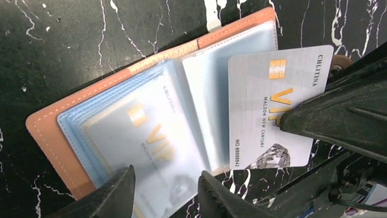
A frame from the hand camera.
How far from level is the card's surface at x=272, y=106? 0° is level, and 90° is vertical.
35°

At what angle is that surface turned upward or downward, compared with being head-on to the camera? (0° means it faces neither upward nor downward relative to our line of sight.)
30° down

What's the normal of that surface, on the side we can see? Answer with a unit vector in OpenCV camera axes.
x=0.04, y=0.48, z=-0.88

